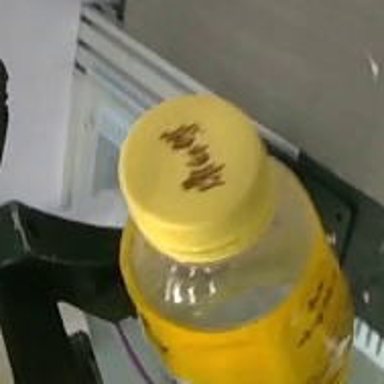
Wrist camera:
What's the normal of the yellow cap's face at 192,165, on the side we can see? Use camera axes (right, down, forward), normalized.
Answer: x=0.01, y=-0.01, z=-1.00
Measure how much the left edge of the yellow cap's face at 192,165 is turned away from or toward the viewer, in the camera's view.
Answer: 0°
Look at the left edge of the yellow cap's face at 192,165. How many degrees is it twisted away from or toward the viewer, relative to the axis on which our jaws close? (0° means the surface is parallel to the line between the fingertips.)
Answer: 3° toward the viewer
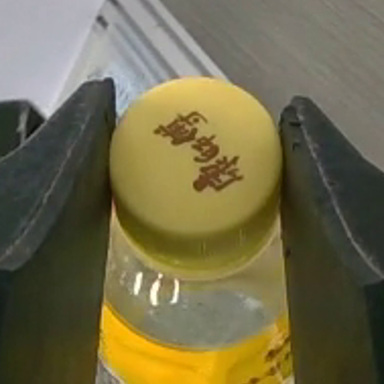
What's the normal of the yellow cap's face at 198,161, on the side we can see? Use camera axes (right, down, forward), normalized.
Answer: x=0.00, y=-0.32, z=-0.95
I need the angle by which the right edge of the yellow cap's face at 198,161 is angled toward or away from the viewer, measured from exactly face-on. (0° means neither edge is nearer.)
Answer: 1° away from the viewer
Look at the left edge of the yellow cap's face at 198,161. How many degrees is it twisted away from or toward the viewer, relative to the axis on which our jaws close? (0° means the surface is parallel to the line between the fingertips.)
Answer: 1° toward the viewer
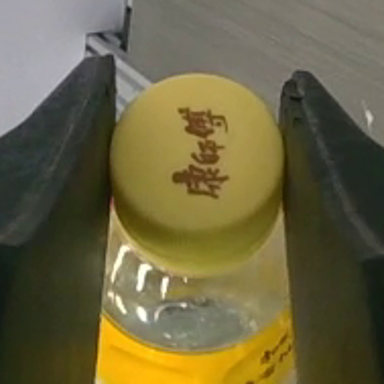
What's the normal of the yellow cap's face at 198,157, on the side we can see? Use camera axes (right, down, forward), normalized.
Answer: x=0.03, y=-0.40, z=-0.92
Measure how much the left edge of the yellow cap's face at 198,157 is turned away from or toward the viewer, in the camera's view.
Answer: 3° toward the viewer
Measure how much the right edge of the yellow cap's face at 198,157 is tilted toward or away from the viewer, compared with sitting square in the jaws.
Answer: 3° away from the viewer
